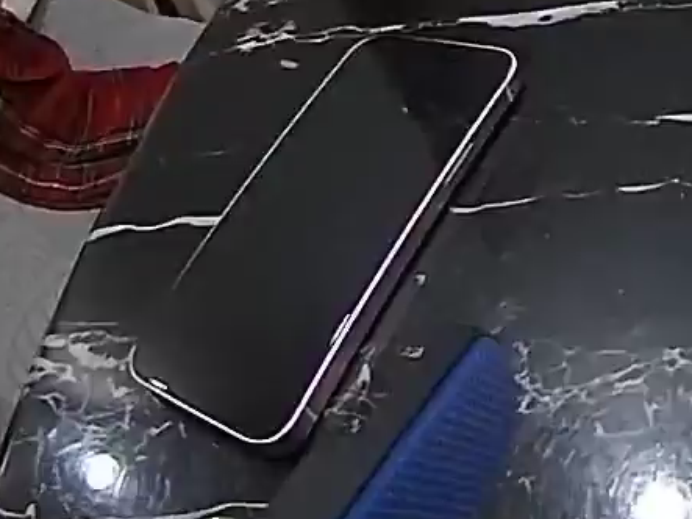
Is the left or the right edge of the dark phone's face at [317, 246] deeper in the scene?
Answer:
left
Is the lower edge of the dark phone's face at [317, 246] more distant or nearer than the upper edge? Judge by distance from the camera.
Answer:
nearer
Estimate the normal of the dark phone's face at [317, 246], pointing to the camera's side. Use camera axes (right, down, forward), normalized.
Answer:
[-0.45, -0.61, -0.65]
